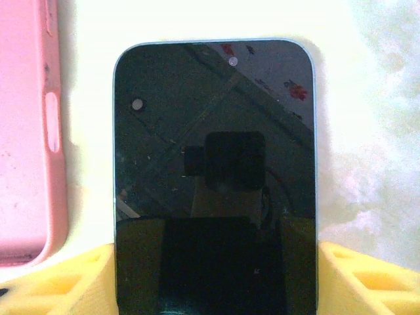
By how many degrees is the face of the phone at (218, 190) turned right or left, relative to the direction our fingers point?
2° left
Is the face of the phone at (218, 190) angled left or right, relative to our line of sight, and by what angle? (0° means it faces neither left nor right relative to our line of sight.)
1° left
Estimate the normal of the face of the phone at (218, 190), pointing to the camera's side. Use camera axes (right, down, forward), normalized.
x=-0.05, y=-0.03, z=-1.00
